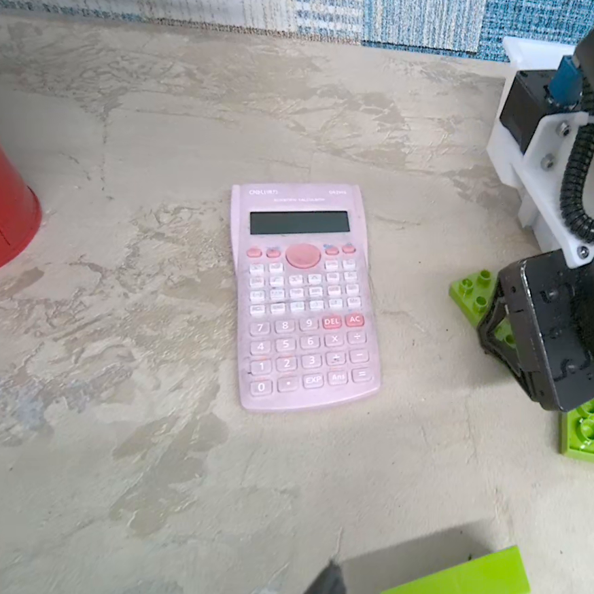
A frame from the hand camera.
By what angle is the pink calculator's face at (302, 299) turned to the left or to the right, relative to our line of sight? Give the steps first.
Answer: Normal (right, down, forward): x=-0.06, y=-0.57, z=-0.82
Result: Left by 4°.
